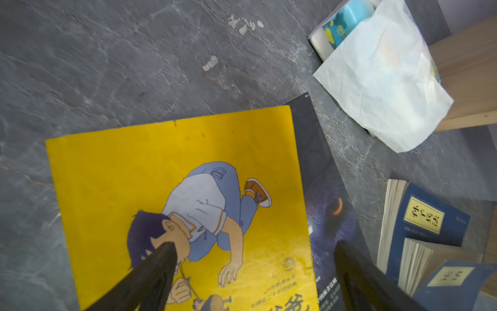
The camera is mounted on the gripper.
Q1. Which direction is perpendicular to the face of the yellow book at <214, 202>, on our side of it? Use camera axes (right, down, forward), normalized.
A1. (0.20, 0.04, -0.98)

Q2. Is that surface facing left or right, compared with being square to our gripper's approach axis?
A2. Right.

